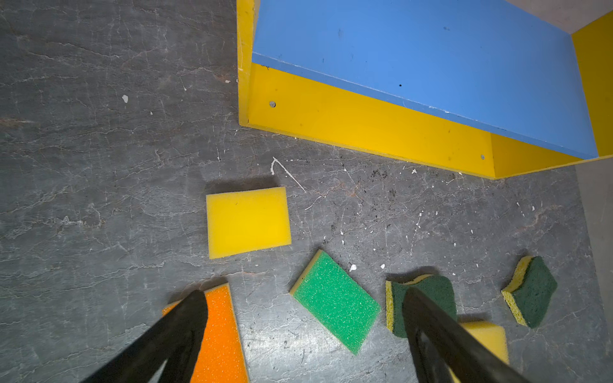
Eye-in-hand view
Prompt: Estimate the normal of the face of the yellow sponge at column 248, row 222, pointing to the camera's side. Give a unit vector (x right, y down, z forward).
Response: x=0.29, y=-0.14, z=-0.95

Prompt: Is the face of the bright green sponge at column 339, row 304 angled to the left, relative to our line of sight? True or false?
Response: false

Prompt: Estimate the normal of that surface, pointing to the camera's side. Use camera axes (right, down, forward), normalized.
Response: x=0.28, y=-0.15, z=-0.95

